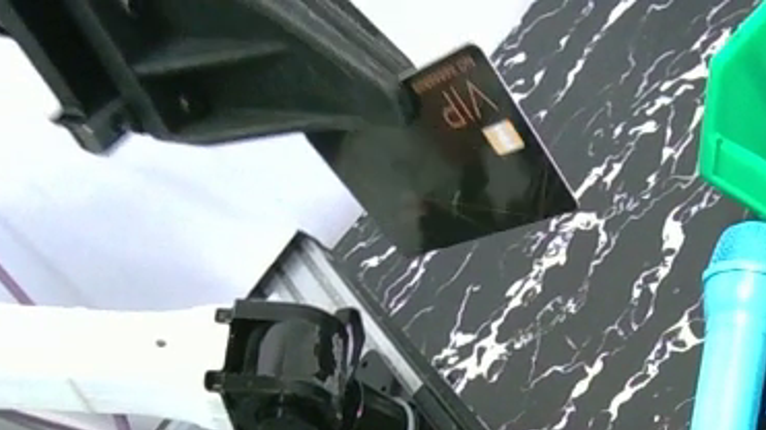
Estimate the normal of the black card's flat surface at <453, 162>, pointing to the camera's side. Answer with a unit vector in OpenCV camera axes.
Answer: [-0.50, 0.61, -0.62]
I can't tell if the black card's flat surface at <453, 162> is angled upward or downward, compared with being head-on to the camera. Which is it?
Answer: downward
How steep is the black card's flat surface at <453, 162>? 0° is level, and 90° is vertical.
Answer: 72°
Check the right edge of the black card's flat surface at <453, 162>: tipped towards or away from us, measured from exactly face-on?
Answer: towards us
